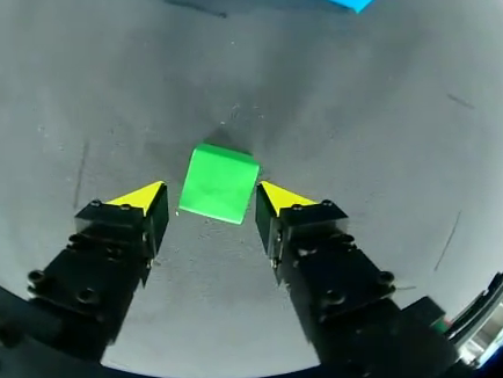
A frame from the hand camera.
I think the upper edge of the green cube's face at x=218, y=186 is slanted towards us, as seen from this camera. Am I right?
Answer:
Yes
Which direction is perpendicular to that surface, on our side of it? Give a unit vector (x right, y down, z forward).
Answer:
[0.08, 0.25, -0.97]
